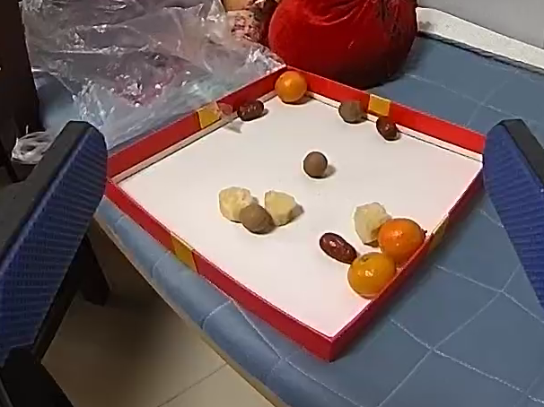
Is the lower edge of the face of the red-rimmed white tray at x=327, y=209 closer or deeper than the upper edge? Closer.
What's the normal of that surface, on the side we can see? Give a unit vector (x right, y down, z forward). x=-0.04, y=-0.73, z=-0.69
